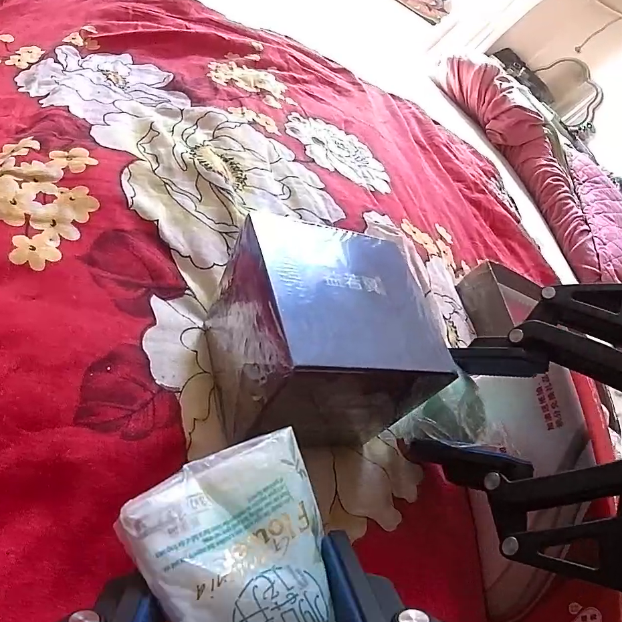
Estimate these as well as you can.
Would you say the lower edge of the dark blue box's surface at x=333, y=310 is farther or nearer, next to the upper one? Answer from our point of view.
nearer
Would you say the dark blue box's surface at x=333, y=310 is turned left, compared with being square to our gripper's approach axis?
no
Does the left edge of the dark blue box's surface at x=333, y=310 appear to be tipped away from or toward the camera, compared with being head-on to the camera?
toward
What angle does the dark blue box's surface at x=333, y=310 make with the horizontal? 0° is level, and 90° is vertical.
7°
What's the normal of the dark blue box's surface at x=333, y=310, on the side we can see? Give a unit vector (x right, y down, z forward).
[0.43, -0.61, -0.67]
